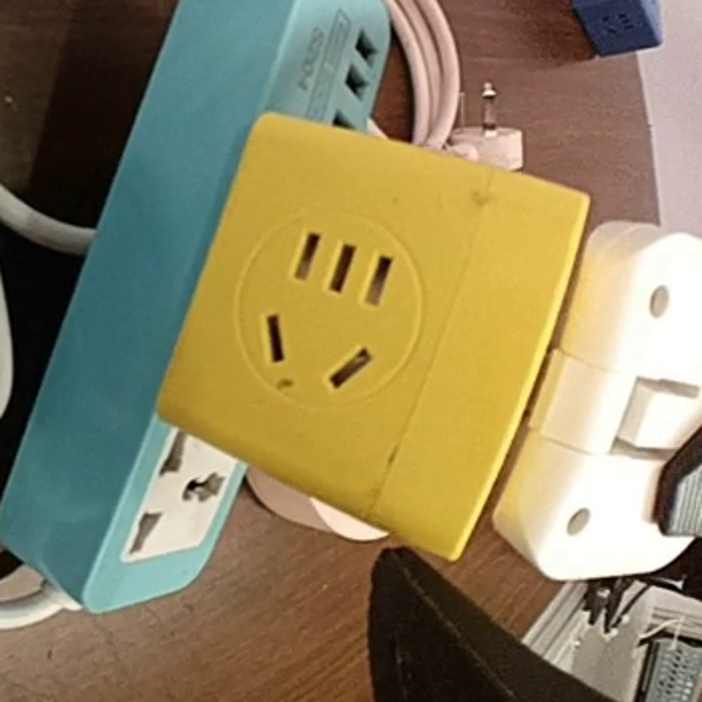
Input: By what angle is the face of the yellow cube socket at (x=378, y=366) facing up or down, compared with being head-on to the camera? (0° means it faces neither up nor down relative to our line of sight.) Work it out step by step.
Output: Normal (right, down, forward): [-0.26, -0.02, -0.97]
Result: 0 degrees
